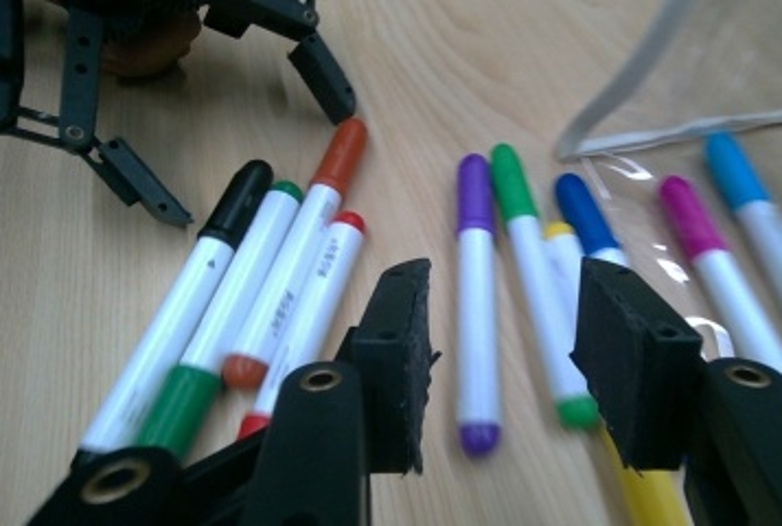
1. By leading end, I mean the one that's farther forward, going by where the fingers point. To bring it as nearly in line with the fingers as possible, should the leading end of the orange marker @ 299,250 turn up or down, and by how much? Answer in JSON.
{"turn": "down", "degrees": 40}
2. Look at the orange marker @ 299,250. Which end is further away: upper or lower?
upper
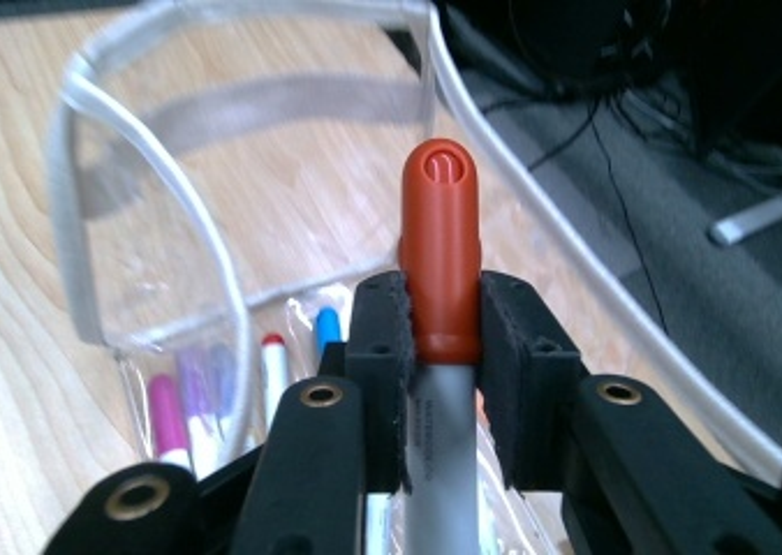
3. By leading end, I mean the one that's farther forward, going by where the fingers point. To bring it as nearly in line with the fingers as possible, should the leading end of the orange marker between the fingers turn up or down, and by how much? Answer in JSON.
{"turn": "down", "degrees": 58}
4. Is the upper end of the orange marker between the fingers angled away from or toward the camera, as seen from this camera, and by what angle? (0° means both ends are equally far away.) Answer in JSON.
{"direction": "away", "degrees": 18}
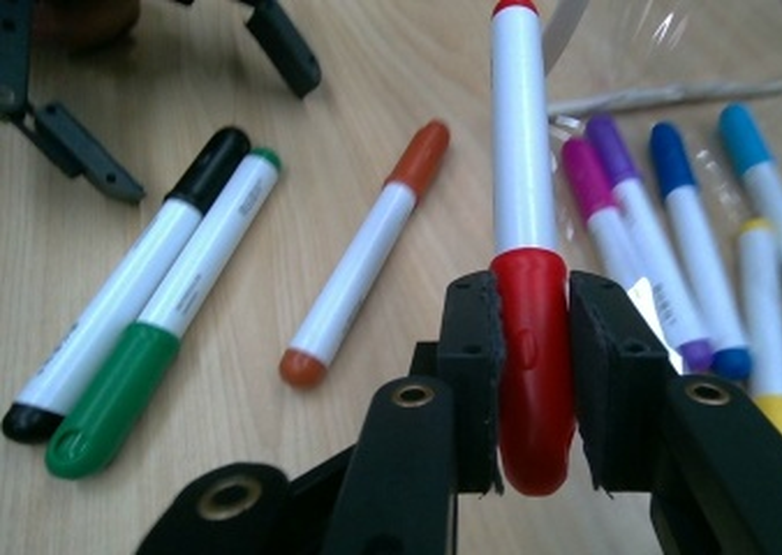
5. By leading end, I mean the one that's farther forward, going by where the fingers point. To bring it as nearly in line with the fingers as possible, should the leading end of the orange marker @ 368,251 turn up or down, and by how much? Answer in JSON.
{"turn": "down", "degrees": 38}
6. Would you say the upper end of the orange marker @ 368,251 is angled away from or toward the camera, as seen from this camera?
away
